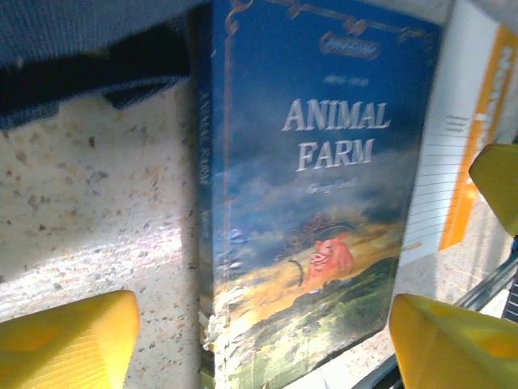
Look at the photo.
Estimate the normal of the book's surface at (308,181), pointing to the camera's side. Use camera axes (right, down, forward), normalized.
x=0.56, y=0.28, z=-0.78
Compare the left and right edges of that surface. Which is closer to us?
left
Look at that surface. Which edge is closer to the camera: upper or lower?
upper
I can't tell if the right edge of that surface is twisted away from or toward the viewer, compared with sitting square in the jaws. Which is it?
away
